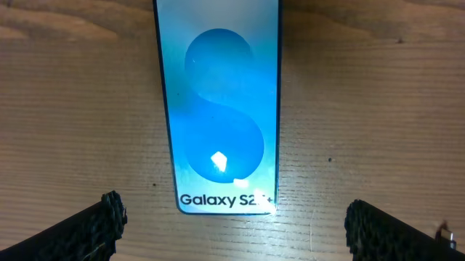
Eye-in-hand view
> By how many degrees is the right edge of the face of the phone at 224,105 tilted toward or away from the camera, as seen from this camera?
5 degrees toward
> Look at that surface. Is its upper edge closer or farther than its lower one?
closer
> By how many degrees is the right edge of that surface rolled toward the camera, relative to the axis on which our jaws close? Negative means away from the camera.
3
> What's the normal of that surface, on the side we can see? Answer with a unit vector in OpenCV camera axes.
(-0.06, 0.29, -0.96)
